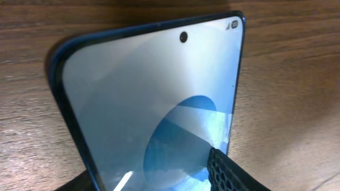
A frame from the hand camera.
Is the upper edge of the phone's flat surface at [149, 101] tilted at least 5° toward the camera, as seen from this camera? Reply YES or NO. YES
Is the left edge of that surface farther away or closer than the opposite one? closer
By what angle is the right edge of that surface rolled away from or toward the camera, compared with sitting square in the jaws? 25° away from the camera
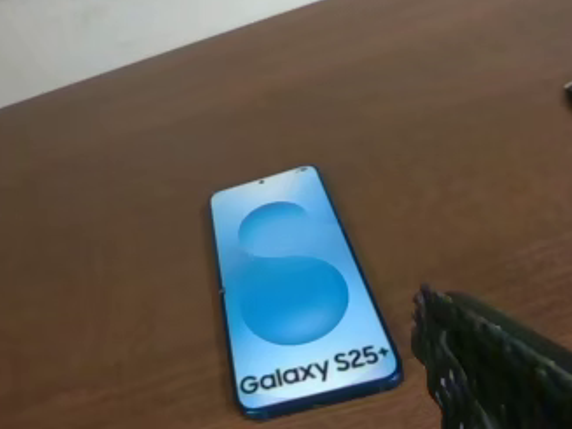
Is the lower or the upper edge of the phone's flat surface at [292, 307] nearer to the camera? the lower edge
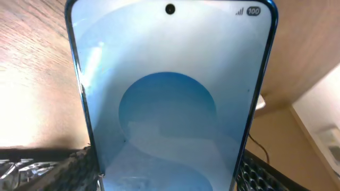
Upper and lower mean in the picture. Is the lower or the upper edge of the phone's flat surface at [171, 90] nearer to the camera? the upper edge
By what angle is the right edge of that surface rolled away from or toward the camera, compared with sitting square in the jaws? 1° toward the camera
